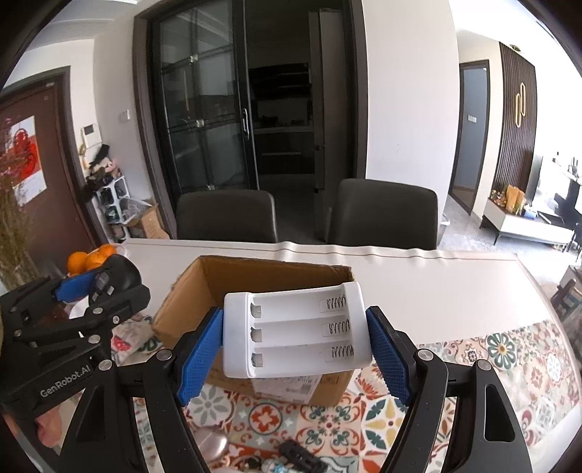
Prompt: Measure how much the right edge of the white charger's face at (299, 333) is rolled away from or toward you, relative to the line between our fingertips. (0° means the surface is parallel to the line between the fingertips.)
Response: 5° toward me

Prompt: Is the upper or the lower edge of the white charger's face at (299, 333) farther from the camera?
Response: the upper edge

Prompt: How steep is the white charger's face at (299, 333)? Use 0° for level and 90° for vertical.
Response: 22°

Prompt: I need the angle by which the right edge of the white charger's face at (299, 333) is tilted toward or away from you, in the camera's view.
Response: 4° toward me

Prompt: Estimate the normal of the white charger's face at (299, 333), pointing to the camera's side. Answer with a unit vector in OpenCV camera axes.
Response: [-0.10, -0.58, -0.81]

